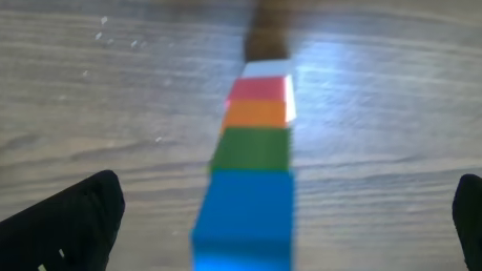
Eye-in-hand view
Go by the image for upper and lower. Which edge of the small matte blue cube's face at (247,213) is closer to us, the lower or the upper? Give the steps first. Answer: Normal (right, down, forward): [-0.12, -0.75, -0.65]
Result: The lower edge
